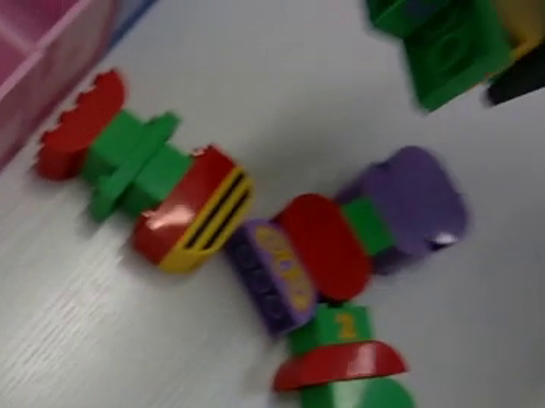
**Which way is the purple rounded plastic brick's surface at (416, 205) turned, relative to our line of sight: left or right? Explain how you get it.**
Normal (right, down, forward): x=0.45, y=-0.41, z=-0.79
Result: Right.

